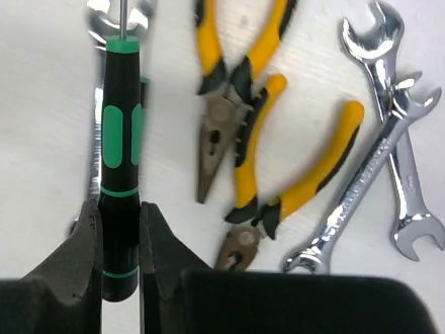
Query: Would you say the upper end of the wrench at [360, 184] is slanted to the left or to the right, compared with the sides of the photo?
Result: right
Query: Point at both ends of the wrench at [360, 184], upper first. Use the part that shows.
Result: [425, 75] and [300, 282]
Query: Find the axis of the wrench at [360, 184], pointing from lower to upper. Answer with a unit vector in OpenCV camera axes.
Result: [0.43, -0.88, -0.21]
